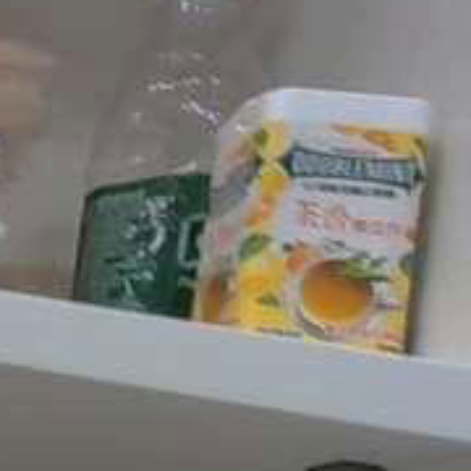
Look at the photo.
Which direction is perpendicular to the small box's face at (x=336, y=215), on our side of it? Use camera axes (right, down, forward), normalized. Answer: x=0.32, y=-0.31, z=-0.90
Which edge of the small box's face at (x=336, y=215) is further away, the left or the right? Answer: Right
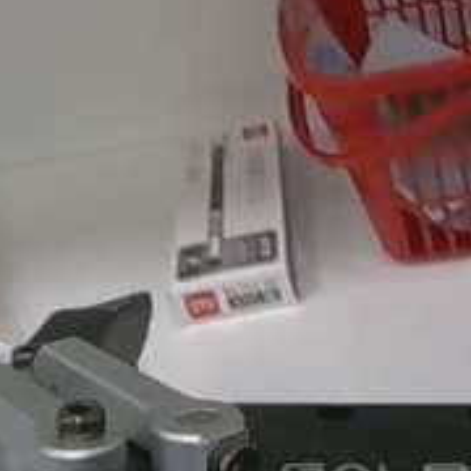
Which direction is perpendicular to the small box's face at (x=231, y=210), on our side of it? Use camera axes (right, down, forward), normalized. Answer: x=-0.25, y=-0.79, z=-0.56
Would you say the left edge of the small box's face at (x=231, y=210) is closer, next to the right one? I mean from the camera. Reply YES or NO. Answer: NO
